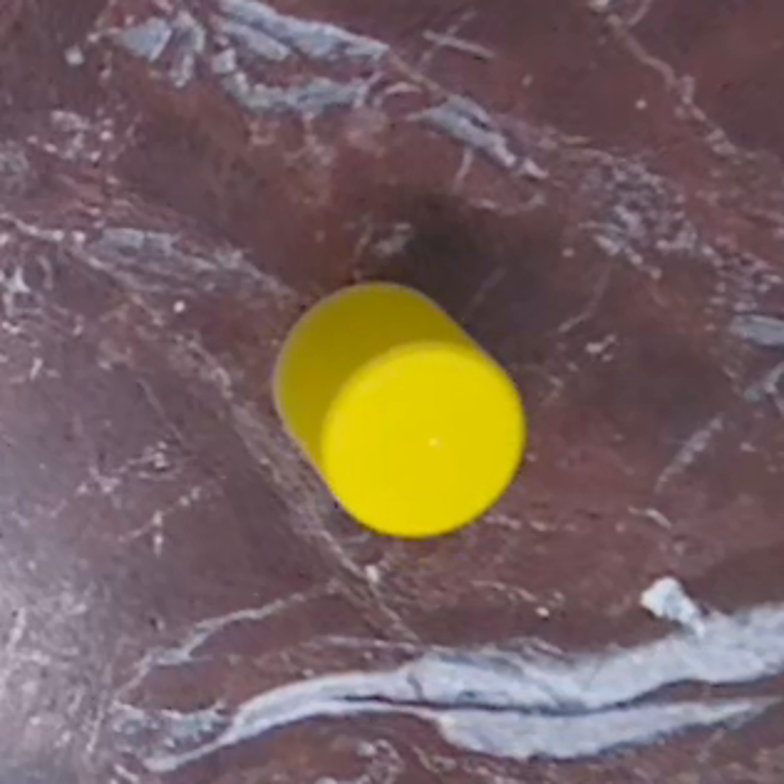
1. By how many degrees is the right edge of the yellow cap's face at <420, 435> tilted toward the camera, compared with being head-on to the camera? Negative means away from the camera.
-16
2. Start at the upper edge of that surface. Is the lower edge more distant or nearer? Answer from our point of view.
more distant
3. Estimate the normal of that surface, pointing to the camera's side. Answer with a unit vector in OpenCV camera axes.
(0.25, 0.30, -0.92)
